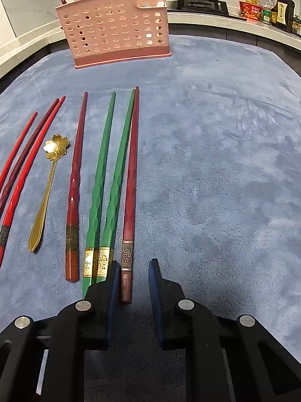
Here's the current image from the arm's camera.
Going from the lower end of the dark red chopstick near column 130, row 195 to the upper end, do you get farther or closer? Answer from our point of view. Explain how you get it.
Ends: upper column 137, row 87; lower column 125, row 303
Axis, lower to upper (right, down, forward): x=0.00, y=-0.86, z=0.51
Result: farther
